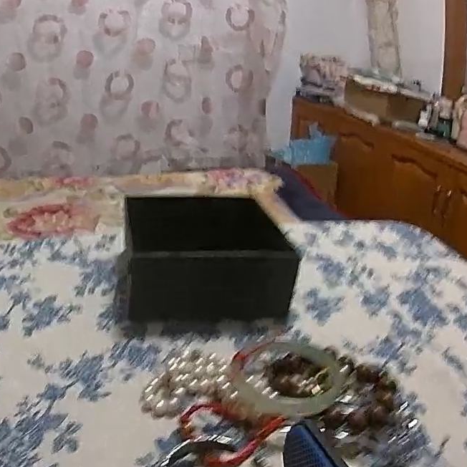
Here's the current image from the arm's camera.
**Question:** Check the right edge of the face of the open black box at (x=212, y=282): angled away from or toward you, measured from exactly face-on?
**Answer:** Away from me

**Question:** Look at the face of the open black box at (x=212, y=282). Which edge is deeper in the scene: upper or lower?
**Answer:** The lower edge

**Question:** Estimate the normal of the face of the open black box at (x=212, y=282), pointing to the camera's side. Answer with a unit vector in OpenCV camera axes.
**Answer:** [0.24, 0.42, -0.87]

